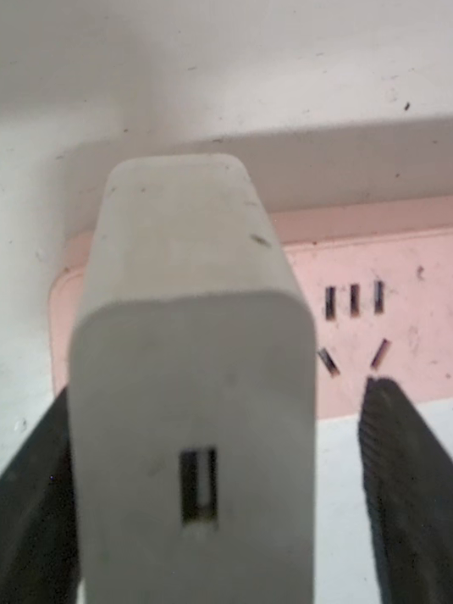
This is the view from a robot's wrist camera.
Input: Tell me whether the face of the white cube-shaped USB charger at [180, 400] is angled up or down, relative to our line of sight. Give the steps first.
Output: Normal (right, down, forward): x=0.14, y=0.48, z=-0.86
Result: Down
